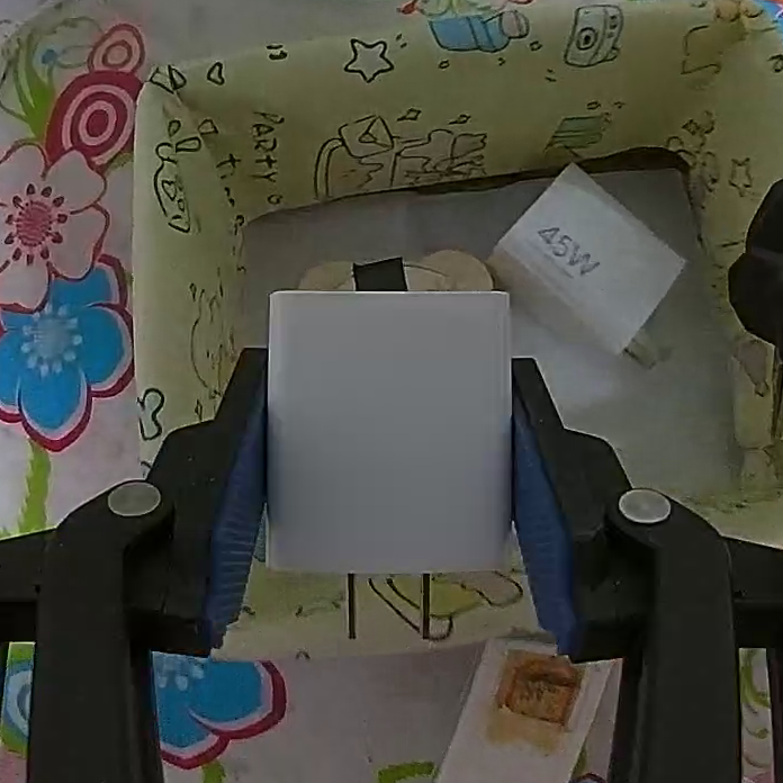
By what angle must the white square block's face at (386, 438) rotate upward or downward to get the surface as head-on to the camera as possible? Turn it 4 degrees upward.
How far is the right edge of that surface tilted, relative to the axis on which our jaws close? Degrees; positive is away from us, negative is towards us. 1
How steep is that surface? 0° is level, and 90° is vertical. 8 degrees.
